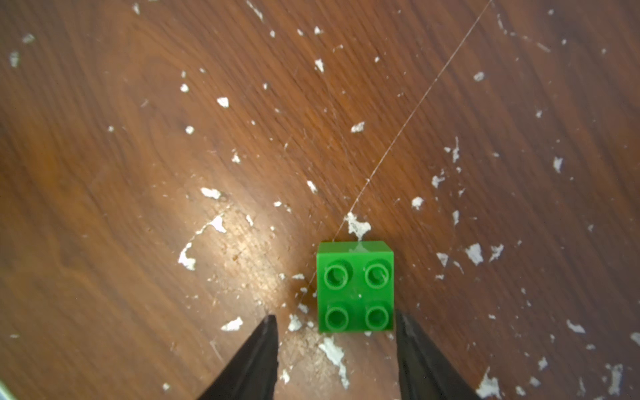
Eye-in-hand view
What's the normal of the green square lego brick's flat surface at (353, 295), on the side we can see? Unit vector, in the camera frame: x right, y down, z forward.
(-0.08, 0.01, -1.00)
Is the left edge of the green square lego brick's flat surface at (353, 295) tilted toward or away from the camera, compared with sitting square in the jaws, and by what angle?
Away by 2 degrees
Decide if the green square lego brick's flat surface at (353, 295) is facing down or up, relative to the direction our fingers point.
Up
